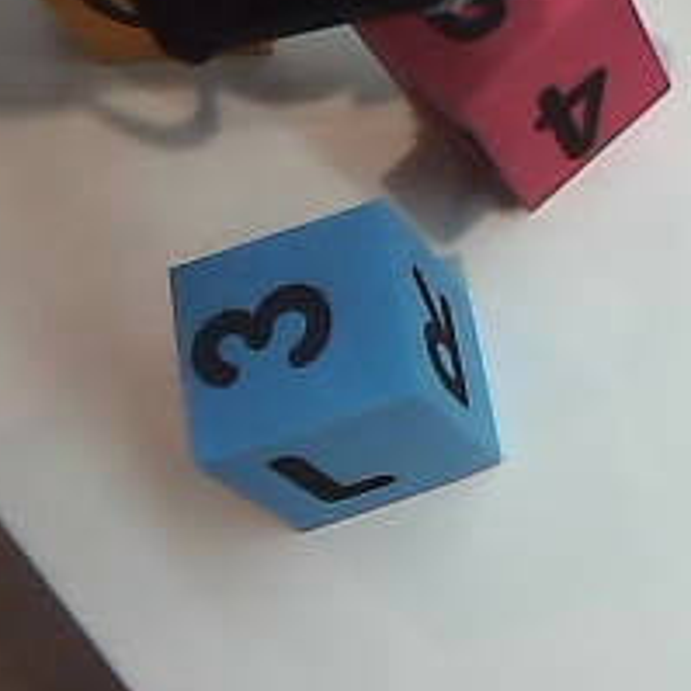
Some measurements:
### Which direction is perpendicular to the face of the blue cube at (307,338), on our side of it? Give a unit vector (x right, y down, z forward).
[-0.39, -0.42, -0.82]

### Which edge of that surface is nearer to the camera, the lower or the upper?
Lower

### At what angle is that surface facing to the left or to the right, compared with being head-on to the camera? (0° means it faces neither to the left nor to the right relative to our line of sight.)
Left by 27 degrees

